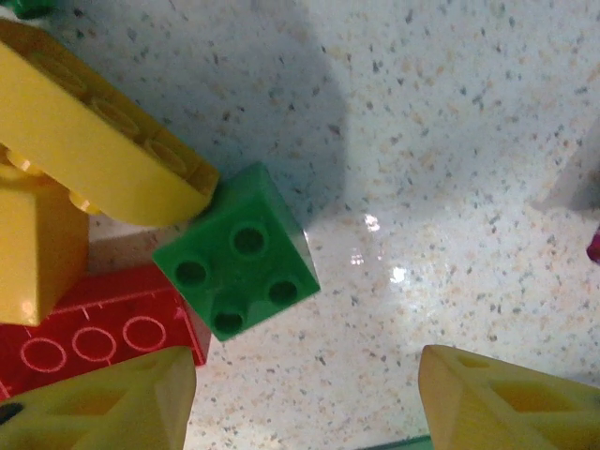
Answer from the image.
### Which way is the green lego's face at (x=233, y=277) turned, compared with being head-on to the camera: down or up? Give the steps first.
Normal (right, down, forward): [0.12, 0.32, -0.94]
Result: Down

